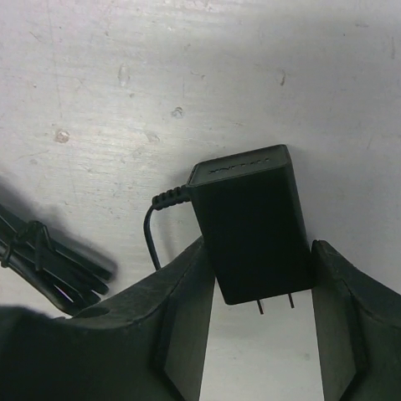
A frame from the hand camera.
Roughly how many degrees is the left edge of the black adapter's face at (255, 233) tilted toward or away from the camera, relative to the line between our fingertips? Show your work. Normal (right, down, forward): [-0.13, 0.44, -0.89]
Line between the fingertips: [0.98, 0.00, -0.18]
Result: 2° toward
